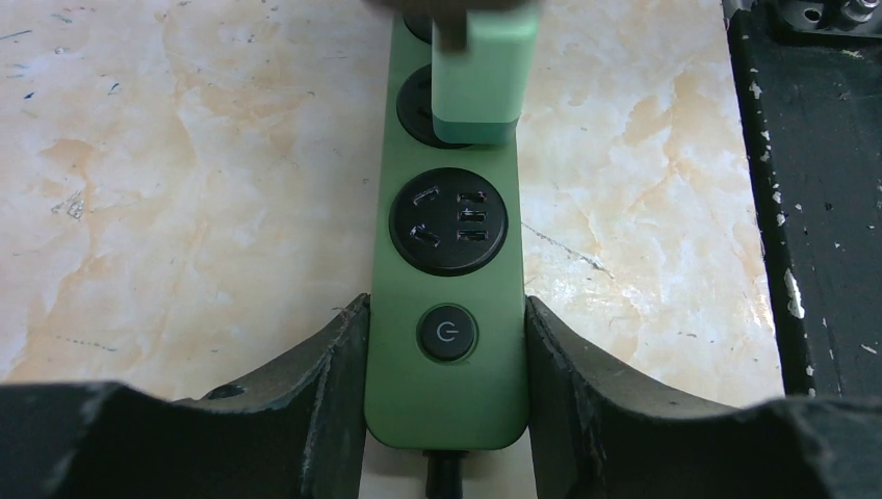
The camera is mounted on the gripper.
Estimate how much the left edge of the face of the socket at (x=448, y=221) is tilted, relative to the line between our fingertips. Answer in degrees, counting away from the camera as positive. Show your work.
Normal (right, down, forward): [0.01, -0.35, -0.94]
Line between the fingertips: [1.00, 0.00, -0.02]
Result: -1

